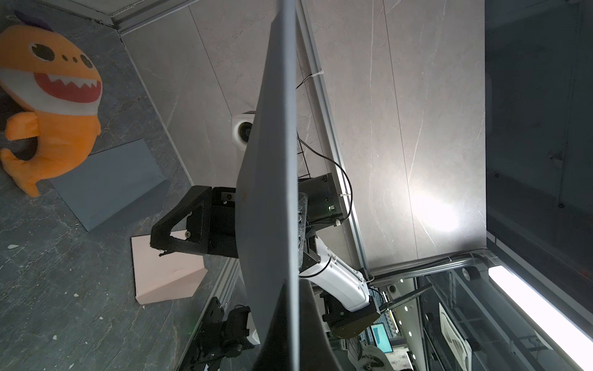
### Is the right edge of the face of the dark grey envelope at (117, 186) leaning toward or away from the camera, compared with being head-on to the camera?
Away.

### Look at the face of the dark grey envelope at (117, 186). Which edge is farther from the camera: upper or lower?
Upper.

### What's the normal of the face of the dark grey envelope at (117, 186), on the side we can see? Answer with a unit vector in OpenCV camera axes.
[0.95, -0.28, -0.14]

